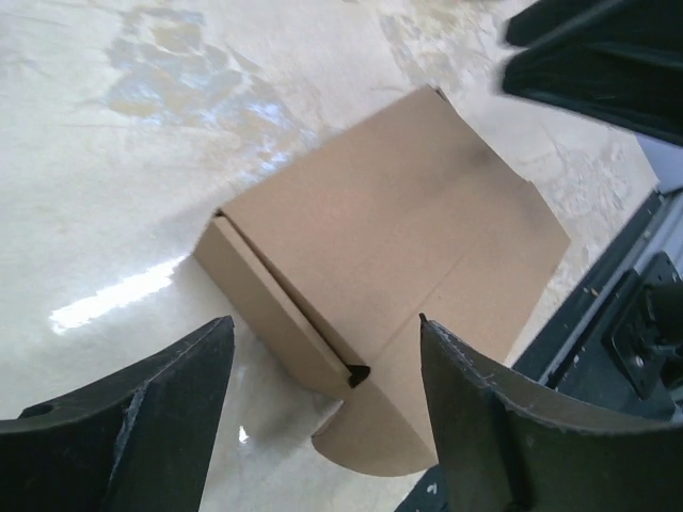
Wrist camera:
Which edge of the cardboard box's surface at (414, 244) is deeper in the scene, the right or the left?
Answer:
the right edge
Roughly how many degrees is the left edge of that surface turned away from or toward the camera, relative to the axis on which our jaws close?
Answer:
toward the camera by 24 degrees
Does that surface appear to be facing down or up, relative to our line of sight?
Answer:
up
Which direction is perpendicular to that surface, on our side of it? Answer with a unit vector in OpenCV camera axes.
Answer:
(0.41, -0.40, -0.82)
